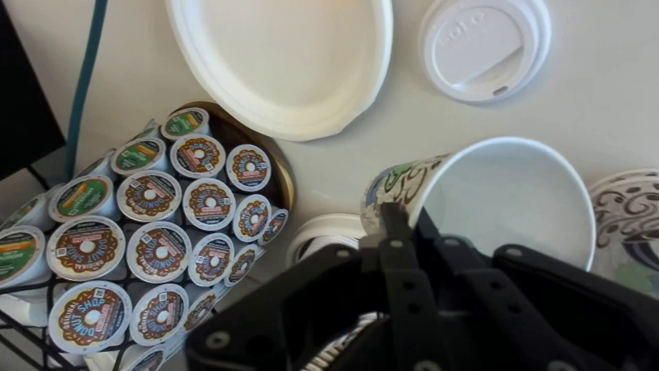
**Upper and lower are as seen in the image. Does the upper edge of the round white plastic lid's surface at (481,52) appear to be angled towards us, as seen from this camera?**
yes

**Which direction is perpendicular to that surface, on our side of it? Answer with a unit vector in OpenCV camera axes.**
x=-0.40, y=0.61, z=-0.68

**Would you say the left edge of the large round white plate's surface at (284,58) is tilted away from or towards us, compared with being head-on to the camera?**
away

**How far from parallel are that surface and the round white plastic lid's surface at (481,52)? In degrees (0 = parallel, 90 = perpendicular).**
4°

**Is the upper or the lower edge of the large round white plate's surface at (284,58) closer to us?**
upper

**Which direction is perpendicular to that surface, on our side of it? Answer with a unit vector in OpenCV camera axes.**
x=-0.43, y=0.56, z=-0.71

